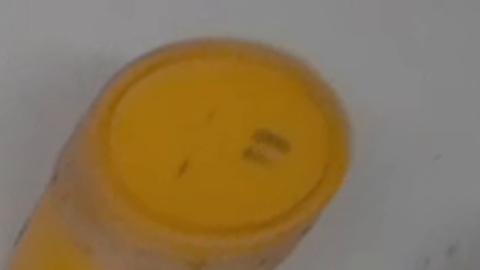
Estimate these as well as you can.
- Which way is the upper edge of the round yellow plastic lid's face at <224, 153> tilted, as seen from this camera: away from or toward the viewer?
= Away.
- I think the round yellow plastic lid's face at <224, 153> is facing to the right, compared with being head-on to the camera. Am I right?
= Yes.
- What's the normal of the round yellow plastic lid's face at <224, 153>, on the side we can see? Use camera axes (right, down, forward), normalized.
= (0.37, -0.59, -0.72)
